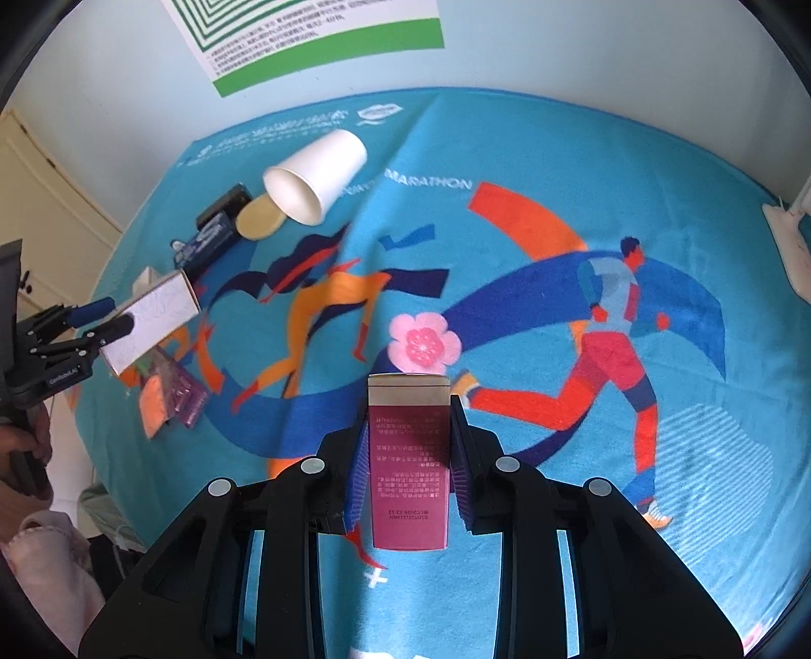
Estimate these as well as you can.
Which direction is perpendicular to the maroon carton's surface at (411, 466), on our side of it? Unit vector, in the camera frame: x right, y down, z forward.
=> (-0.06, -0.22, -0.97)
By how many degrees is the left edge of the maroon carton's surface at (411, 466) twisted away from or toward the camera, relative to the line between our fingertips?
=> 3° away from the camera
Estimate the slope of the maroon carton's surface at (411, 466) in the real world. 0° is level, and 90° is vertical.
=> 14°
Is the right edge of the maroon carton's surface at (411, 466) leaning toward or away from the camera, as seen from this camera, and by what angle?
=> 2° toward the camera
